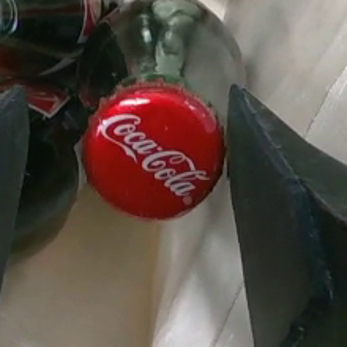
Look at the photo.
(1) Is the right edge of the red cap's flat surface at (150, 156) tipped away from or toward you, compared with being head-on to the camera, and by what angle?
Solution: toward by 4 degrees
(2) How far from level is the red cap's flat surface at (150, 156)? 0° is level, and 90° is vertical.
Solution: 2 degrees
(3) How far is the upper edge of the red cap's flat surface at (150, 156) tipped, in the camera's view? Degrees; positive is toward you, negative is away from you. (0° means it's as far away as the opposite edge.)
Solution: 16
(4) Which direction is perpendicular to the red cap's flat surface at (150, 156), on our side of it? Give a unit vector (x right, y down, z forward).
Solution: [-0.03, 0.29, -0.96]
